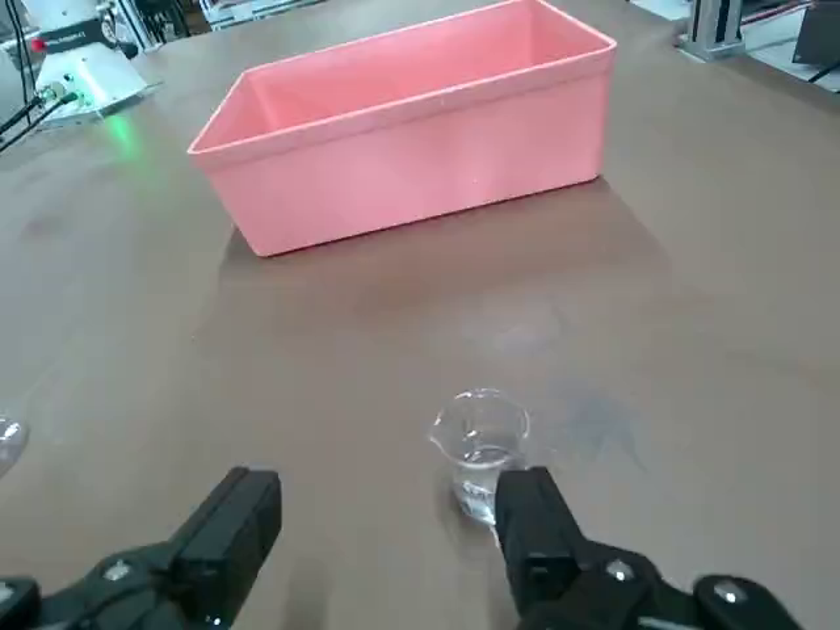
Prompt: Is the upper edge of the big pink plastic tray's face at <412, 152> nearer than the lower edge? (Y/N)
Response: Y

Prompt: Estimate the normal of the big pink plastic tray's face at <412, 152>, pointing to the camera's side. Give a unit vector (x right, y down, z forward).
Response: [0.11, 0.70, -0.70]

